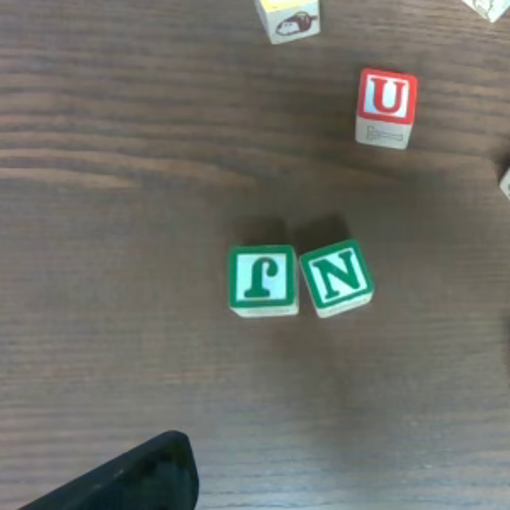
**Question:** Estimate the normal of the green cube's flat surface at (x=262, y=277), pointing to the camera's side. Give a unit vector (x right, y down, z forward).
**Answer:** x=-0.14, y=-0.22, z=-0.96

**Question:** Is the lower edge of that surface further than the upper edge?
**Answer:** nope

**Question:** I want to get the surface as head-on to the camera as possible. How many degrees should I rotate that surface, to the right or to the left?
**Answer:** turn it 8 degrees to the right

